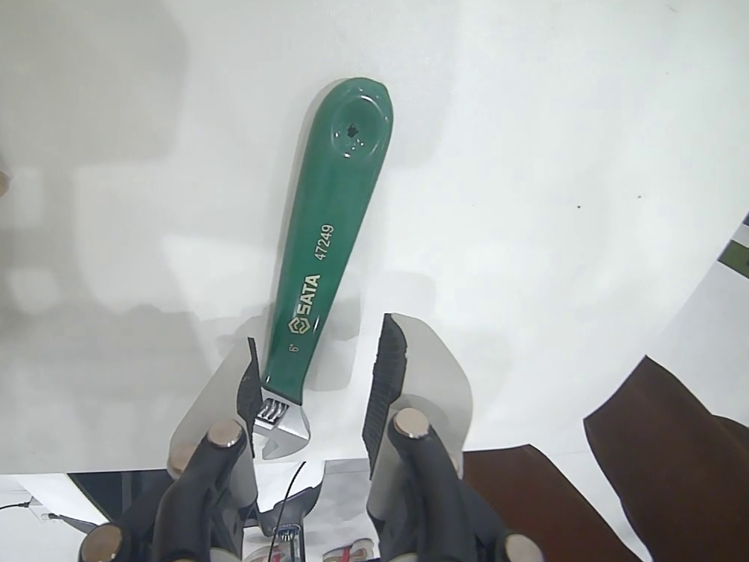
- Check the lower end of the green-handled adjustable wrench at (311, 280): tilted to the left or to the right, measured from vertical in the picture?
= Left.
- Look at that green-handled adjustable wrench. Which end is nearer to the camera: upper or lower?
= Upper.
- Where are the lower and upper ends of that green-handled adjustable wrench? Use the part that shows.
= (269, 459) and (359, 76)
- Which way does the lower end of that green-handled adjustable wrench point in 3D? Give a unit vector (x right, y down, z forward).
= [-0.30, 0.84, 0.45]
